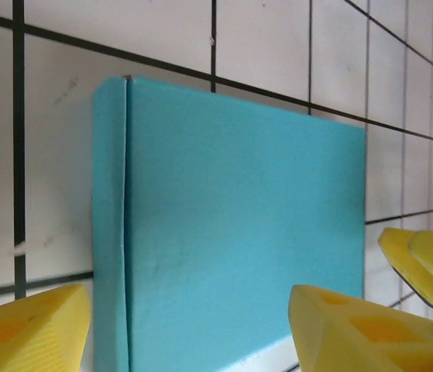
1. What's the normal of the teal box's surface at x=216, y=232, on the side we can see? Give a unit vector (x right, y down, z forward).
(0.68, 0.02, -0.73)
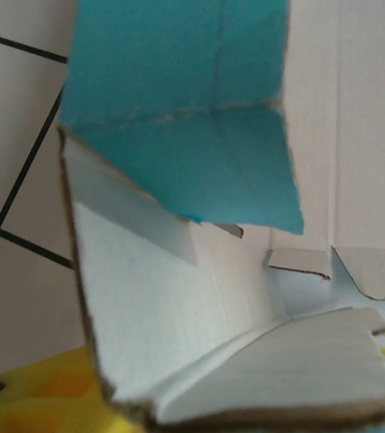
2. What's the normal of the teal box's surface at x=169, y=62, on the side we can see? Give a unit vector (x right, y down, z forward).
(-0.35, -0.19, -0.92)
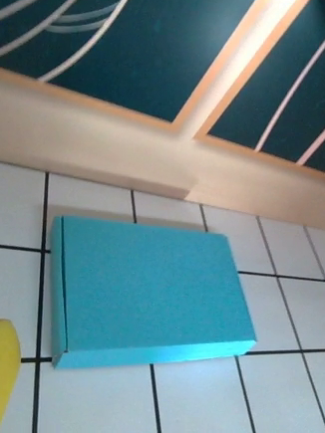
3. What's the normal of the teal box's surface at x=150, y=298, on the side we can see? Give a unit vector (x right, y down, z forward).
(0.45, -0.55, -0.70)
